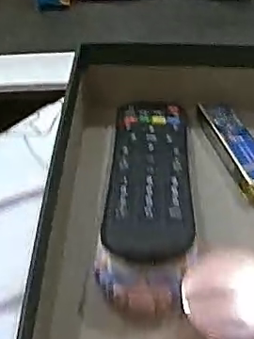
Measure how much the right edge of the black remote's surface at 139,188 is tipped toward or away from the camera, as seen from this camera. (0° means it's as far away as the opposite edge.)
away by 1°
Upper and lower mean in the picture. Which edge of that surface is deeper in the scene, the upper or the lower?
upper
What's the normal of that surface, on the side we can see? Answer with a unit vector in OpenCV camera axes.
(-0.01, -0.82, -0.57)
